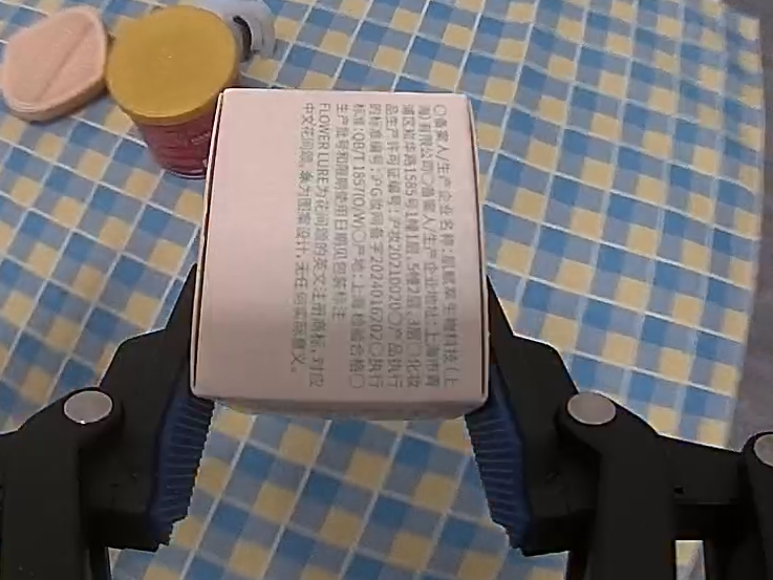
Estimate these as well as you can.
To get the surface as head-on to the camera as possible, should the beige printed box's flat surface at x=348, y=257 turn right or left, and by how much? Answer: Turn it left by 1°.
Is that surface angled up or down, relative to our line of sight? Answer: Up.
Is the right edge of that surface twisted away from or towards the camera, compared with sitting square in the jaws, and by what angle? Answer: 0°.
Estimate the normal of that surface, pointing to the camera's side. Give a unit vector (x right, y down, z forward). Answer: [0.08, -0.22, -0.97]
